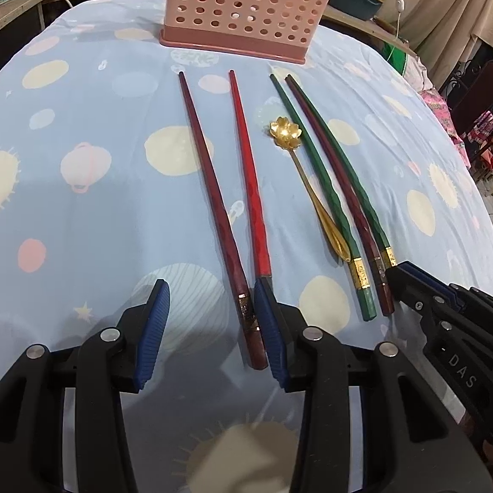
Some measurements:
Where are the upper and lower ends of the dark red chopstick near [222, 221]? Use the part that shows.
[180, 72] and [261, 370]
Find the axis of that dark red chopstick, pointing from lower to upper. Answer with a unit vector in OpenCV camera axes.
x=-0.27, y=-0.91, z=0.31
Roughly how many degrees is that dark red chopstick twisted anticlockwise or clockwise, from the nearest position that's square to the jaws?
Anticlockwise by 17°.
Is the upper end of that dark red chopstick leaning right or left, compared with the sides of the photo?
Left.
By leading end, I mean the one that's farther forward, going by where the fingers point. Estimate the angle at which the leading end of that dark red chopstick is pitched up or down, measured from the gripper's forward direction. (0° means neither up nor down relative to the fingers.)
Up by 47°.
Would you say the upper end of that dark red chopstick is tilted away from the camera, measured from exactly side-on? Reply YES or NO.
YES
